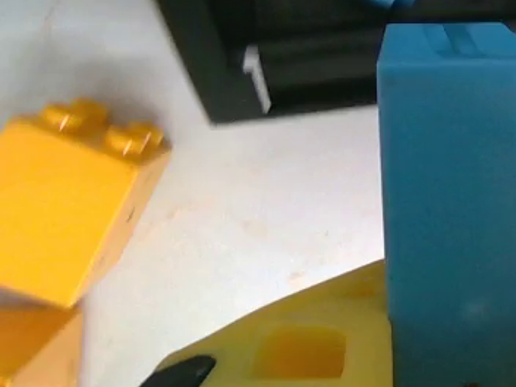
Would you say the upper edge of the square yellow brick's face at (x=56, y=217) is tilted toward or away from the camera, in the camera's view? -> Toward
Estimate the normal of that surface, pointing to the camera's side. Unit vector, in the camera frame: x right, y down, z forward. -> (-0.07, 0.22, -0.97)
